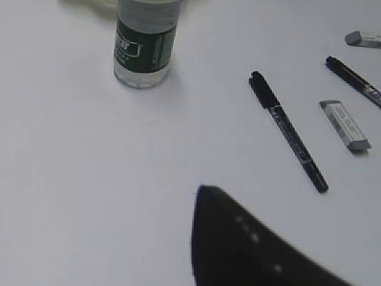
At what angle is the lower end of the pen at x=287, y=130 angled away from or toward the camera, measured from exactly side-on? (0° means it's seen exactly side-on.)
29° toward the camera

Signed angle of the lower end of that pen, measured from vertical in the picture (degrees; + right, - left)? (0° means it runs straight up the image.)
32

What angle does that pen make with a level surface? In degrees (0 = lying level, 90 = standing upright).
1°

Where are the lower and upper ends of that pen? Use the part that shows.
x=326, y=191 and x=251, y=73

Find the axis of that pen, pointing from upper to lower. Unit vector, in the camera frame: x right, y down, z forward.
(0.33, 0.78, -0.53)

